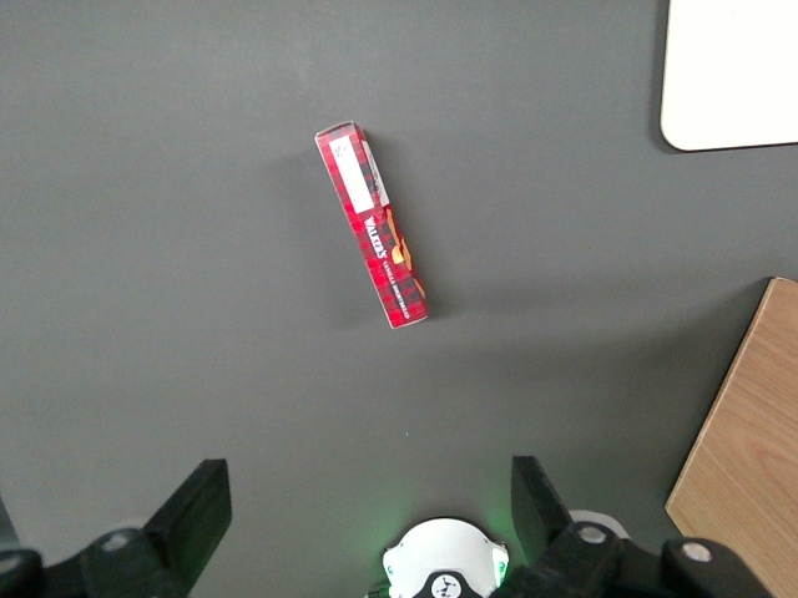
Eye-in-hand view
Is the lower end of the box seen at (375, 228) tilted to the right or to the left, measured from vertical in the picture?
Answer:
Right
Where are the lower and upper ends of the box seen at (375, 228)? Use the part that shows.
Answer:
(410, 324) and (337, 125)
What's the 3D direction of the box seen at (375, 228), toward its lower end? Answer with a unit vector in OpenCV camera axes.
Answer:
(0.33, 0.91, 0.26)
